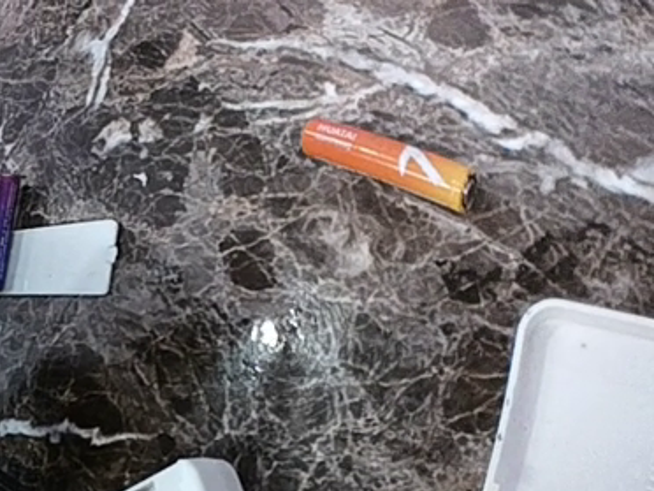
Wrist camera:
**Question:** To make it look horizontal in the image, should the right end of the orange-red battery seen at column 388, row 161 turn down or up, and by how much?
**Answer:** Turn it up by 19°

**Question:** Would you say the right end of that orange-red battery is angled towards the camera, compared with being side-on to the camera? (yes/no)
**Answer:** Yes

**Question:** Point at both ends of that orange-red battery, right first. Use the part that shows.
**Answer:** column 472, row 192 and column 303, row 134

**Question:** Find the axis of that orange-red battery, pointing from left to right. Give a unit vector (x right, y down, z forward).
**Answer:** x=0.82, y=0.34, z=-0.46

